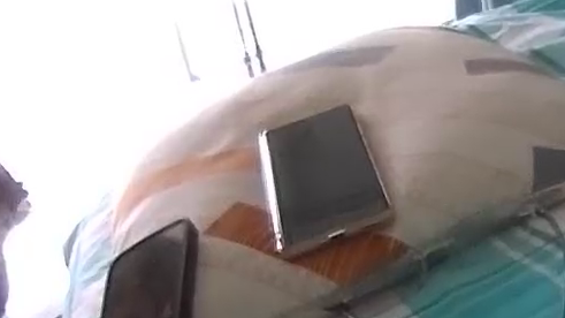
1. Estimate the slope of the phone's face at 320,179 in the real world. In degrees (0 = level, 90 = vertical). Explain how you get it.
Normal (right, down, forward): (-0.27, -0.83, -0.49)
Up: (-0.37, -0.88, -0.31)
Result: 12°
